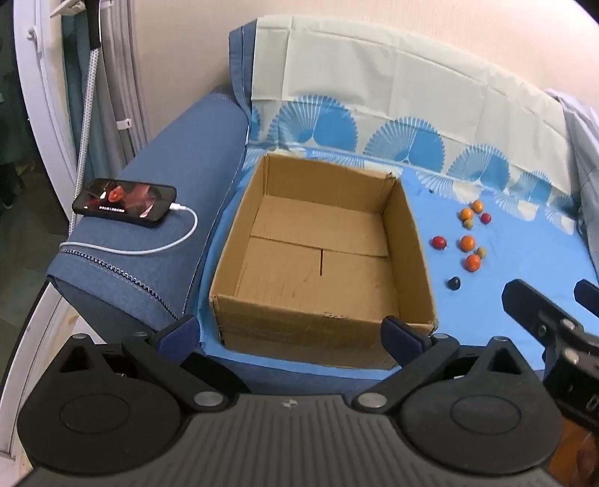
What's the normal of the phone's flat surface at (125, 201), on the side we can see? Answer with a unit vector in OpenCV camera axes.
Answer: [0.20, -0.67, -0.72]
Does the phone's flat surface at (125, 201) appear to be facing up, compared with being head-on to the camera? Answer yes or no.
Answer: yes
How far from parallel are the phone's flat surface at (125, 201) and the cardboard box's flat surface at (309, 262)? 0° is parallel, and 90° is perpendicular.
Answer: 5°
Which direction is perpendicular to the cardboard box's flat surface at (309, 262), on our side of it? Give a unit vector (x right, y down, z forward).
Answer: [0.12, -0.68, -0.72]
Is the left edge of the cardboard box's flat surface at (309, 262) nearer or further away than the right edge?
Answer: nearer
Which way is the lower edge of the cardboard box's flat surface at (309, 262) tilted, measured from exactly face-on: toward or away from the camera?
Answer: toward the camera
